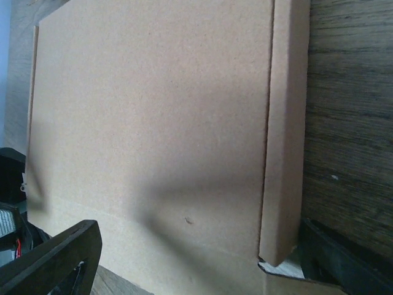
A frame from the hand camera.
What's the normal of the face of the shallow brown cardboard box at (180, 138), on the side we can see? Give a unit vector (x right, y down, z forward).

x=-0.60, y=-0.01, z=-0.80

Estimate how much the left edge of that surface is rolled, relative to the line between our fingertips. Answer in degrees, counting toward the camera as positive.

-36

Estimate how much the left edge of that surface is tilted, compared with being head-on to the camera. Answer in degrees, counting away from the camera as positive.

41

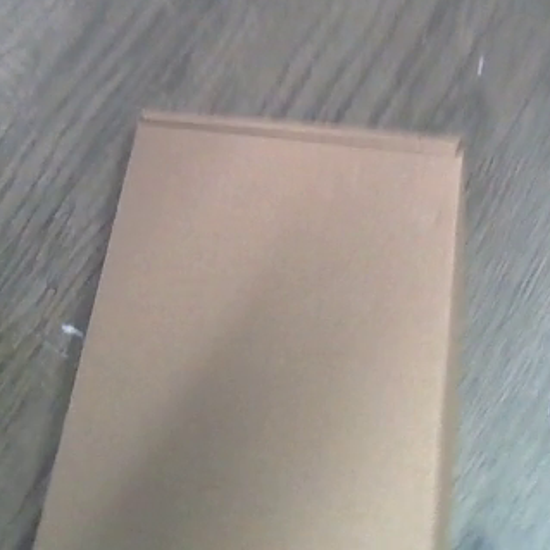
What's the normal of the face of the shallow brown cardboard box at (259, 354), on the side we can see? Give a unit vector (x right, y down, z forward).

x=-0.15, y=-0.18, z=-0.97

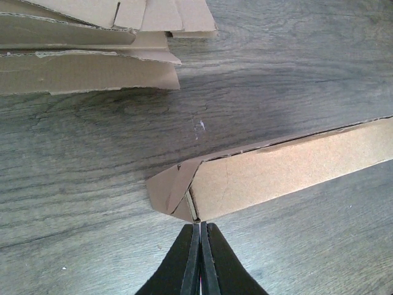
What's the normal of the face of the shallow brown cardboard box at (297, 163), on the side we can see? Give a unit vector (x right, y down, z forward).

x=0.36, y=-0.02, z=-0.93

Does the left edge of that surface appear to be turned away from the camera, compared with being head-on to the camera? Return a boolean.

False

